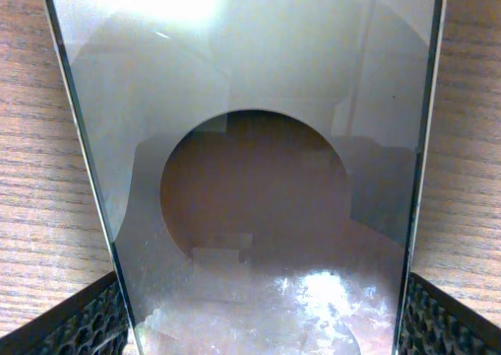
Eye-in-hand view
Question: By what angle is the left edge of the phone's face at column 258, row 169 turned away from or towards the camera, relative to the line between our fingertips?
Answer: 0°

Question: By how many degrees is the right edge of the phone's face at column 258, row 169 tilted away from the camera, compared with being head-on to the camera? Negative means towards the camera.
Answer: -1

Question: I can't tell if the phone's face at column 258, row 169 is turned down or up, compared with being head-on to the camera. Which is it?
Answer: Down

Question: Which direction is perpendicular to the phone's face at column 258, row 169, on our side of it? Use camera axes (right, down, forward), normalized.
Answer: (-0.05, 0.32, -0.95)

